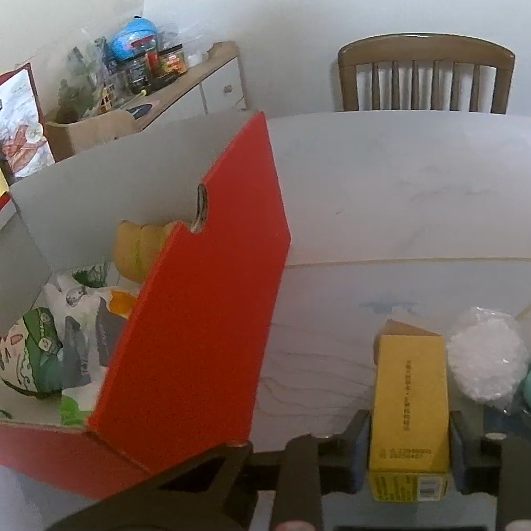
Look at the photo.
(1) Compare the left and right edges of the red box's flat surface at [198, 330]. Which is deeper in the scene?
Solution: right
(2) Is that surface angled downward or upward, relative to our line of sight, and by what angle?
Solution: 4° up
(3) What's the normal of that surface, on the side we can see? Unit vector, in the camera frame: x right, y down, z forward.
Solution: [0.94, -0.06, -0.33]
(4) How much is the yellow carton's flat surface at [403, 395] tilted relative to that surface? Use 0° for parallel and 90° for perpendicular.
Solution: 89°
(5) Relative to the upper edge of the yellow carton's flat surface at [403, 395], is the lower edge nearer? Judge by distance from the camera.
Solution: yes
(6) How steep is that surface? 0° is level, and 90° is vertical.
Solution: 6°
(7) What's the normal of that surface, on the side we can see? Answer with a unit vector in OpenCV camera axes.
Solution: [-0.23, -0.80, -0.55]
